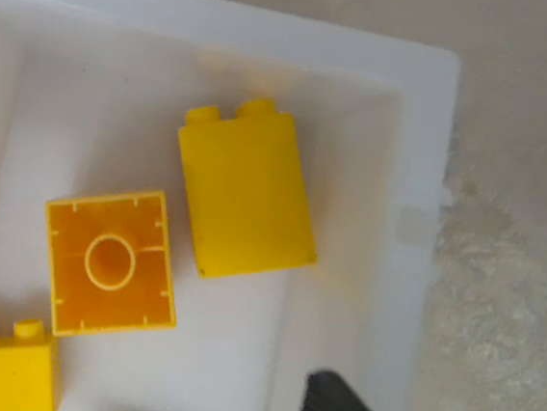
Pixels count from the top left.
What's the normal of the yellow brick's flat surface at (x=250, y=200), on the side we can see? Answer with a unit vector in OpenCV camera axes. [0.12, 0.03, -0.99]
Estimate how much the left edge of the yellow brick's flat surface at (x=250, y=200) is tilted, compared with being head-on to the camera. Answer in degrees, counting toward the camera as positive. 5
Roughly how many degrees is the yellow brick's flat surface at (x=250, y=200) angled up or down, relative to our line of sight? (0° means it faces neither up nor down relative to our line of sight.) down by 1 deg
